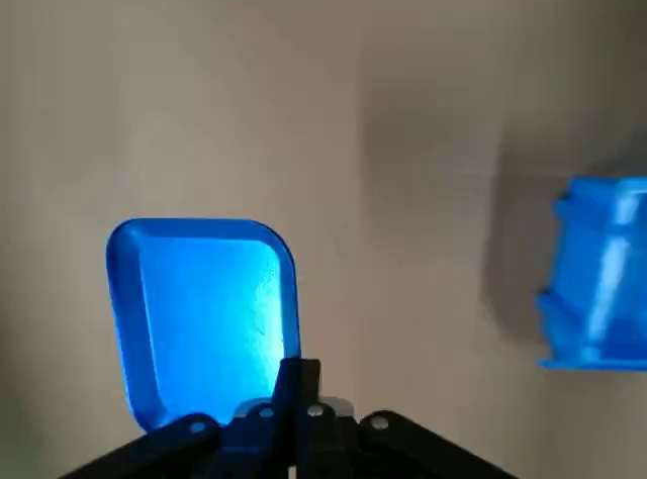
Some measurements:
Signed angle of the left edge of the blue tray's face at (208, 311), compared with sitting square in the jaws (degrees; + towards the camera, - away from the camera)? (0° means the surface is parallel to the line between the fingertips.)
-10
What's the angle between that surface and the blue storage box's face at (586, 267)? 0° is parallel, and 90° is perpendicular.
89 deg.
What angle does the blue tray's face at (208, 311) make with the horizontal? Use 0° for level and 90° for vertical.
8 deg.
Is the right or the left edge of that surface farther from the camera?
The left edge.
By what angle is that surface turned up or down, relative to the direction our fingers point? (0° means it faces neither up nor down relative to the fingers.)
6 deg down.
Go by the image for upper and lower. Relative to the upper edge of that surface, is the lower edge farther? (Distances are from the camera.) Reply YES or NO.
YES
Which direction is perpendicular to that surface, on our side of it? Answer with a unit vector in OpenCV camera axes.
x=-0.18, y=0.23, z=-0.96
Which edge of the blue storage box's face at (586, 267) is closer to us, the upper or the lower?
The lower edge.
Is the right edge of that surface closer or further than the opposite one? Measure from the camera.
Closer.
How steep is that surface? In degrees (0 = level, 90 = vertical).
82 deg.
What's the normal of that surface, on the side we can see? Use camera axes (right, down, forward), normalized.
x=-0.98, y=-0.08, z=0.18
